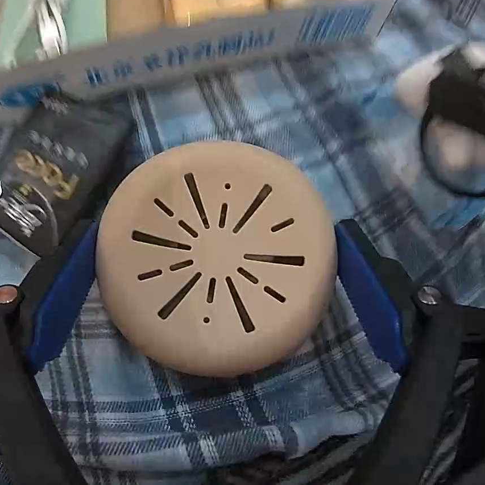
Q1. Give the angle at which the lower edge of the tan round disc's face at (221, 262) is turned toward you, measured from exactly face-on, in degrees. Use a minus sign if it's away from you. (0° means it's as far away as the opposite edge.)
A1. 8

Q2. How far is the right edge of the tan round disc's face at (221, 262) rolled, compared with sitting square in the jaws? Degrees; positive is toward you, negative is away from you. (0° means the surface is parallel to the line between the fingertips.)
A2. 2

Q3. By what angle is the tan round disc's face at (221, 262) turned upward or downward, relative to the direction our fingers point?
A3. upward by 45°

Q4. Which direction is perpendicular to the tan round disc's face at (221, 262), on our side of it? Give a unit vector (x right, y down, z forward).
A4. (0.04, -0.19, -0.98)

